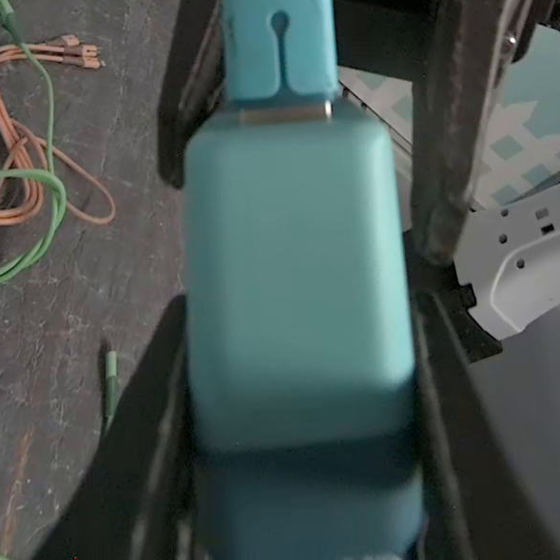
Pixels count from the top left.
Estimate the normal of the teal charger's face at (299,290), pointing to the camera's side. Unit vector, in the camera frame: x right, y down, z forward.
x=-0.02, y=0.23, z=-0.97
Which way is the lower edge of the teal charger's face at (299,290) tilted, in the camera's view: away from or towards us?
Away
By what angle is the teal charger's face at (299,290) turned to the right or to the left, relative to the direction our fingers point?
0°
